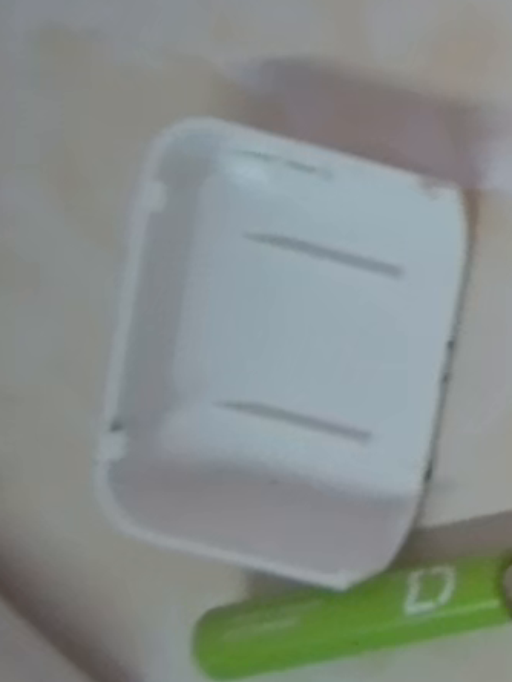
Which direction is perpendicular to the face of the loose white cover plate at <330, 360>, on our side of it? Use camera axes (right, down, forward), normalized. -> x=-0.47, y=0.16, z=-0.87
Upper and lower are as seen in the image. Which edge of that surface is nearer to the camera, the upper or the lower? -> upper
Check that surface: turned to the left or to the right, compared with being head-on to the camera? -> left
